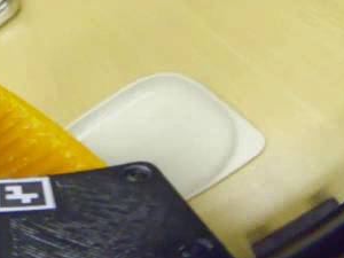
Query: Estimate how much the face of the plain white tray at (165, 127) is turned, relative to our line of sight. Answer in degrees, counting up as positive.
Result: 17
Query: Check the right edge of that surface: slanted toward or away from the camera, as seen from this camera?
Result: Toward.
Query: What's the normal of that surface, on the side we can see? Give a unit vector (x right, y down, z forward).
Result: x=-0.36, y=-0.27, z=-0.89
